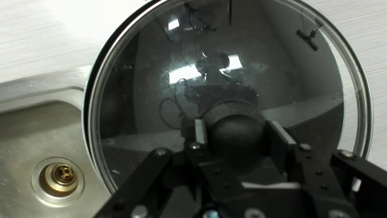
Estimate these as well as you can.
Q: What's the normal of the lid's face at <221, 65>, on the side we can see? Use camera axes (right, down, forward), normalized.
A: (0.00, 0.12, -0.99)
